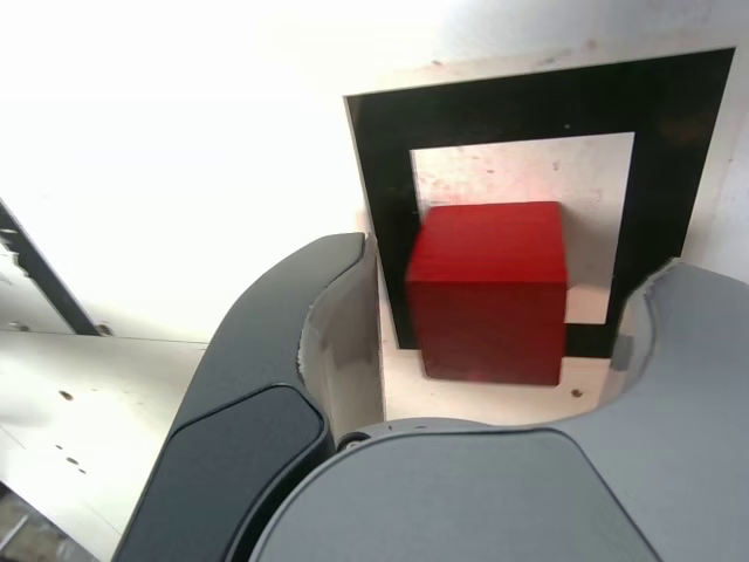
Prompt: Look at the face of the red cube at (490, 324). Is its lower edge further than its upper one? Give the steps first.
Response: Normal (right, down, forward): [-0.28, 0.57, -0.77]
Result: yes

